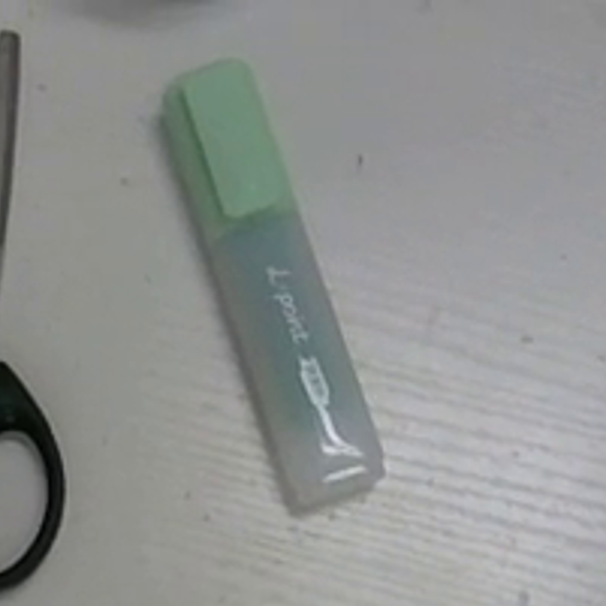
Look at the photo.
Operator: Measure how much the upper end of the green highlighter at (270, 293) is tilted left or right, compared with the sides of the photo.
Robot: 19 degrees left.
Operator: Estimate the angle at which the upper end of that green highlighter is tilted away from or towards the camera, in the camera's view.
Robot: 18 degrees away.
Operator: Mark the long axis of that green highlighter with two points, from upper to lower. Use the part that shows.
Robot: (195, 71) and (339, 499)
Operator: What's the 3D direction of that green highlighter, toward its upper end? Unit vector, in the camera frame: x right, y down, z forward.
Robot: [-0.34, -0.90, 0.28]
